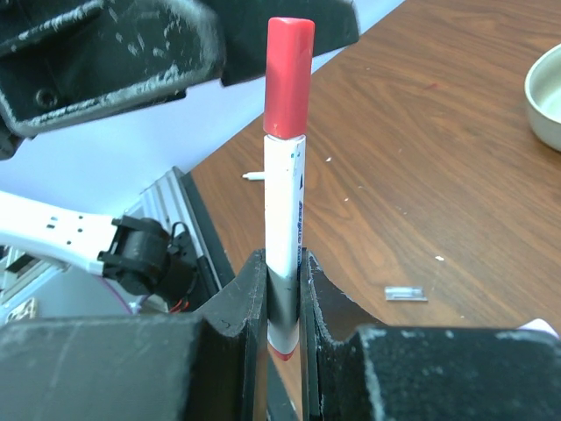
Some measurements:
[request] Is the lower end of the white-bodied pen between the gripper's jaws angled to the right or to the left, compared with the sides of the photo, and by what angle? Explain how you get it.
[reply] Ends: lower (x=283, y=359); upper (x=286, y=17)
Result: Left by 1°
